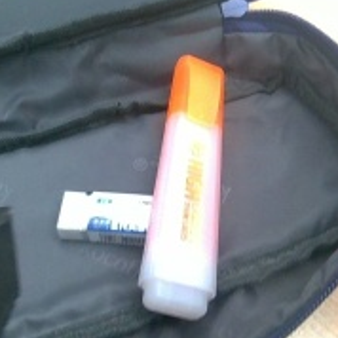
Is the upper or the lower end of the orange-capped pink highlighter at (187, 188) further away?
The upper end
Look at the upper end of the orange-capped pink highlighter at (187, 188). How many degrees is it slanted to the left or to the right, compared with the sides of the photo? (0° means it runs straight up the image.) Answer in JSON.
{"direction": "right", "degrees": 6}
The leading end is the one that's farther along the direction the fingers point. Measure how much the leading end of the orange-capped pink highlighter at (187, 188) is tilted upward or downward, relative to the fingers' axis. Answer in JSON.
{"direction": "up", "degrees": 38}
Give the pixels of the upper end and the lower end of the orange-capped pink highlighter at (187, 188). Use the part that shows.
(201, 57) and (173, 317)
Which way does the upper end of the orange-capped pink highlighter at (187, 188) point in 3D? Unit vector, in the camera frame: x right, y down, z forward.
[0.11, -0.77, 0.63]
